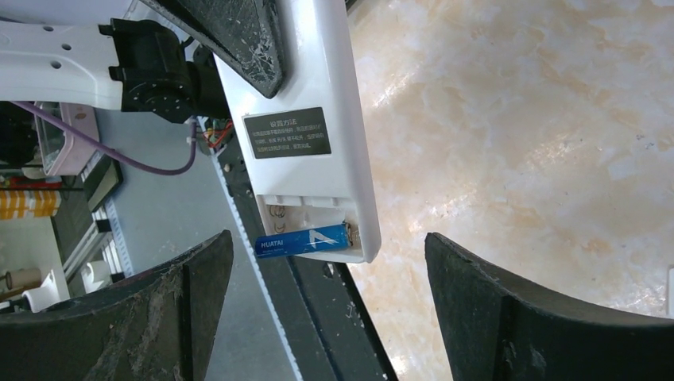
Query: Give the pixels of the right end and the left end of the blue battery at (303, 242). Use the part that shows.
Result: (350, 235) and (255, 249)
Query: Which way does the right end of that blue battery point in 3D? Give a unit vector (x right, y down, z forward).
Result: [0.94, -0.17, -0.29]
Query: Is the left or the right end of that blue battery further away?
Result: the left end
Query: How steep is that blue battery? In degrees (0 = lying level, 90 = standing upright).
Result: 19°
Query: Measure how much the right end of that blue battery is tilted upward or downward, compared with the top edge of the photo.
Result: upward by 8°
